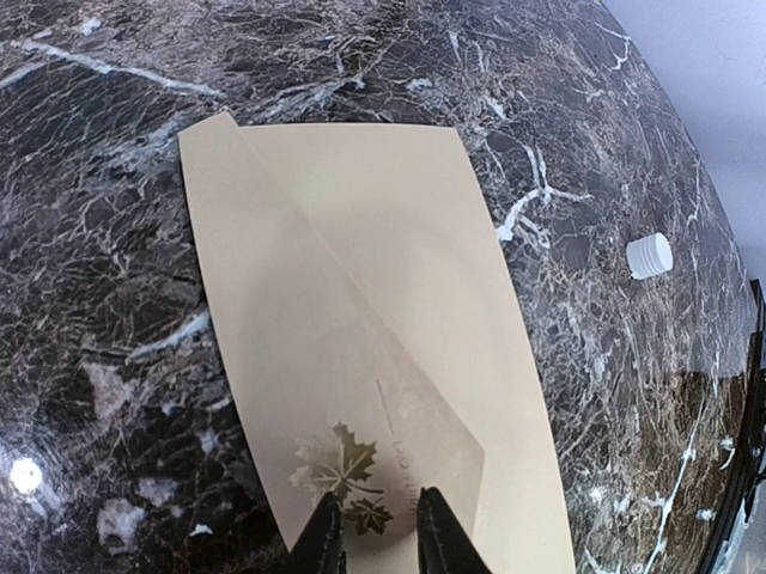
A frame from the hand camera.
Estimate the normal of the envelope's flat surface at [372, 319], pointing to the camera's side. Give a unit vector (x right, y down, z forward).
x=0.48, y=-0.24, z=-0.85

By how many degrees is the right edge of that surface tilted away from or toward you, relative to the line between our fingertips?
Away by 28 degrees.

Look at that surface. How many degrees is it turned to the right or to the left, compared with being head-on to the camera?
Right by 28 degrees.

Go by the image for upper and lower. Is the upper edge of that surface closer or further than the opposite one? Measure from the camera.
Further.

